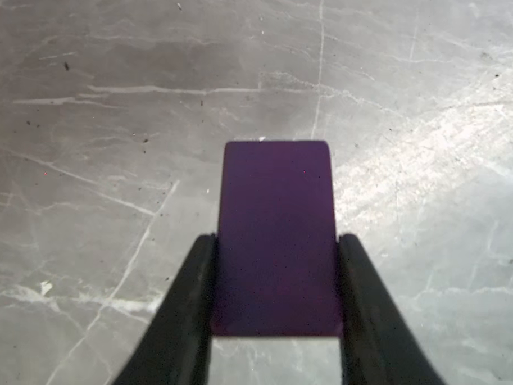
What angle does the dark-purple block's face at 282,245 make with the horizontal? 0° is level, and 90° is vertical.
43°

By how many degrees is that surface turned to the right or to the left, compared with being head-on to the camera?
0°

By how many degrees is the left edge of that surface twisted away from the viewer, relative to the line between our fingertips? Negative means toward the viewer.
1

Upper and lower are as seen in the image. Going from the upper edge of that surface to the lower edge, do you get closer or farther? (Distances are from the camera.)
closer

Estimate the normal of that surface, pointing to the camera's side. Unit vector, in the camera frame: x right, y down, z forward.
(-0.05, -0.30, -0.95)

